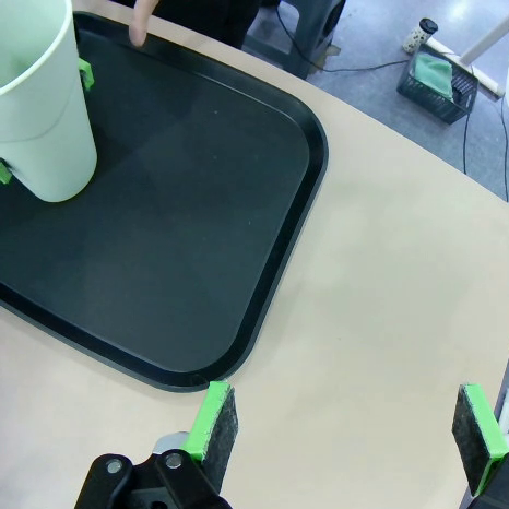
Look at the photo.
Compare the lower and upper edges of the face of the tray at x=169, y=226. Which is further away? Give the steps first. Normal (right, down, forward): x=0.13, y=-0.18, z=-0.98
Result: the upper edge
